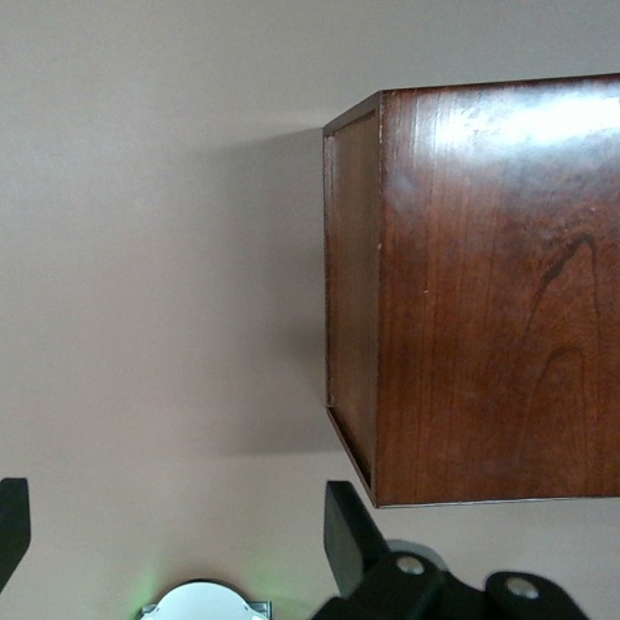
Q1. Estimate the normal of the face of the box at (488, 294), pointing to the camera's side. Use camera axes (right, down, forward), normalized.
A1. x=0.16, y=0.21, z=-0.96

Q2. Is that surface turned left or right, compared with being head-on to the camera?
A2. Right

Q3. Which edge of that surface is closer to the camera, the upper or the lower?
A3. The upper edge

